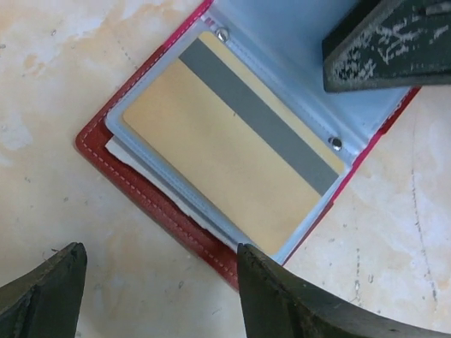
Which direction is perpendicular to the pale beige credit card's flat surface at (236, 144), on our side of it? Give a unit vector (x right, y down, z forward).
[0.31, -0.17, -0.93]
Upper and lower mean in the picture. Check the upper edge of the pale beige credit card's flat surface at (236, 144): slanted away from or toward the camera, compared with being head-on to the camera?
Away.
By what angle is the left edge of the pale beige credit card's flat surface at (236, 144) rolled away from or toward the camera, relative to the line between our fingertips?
8° toward.
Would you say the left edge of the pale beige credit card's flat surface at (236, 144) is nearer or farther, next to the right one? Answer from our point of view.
Nearer.
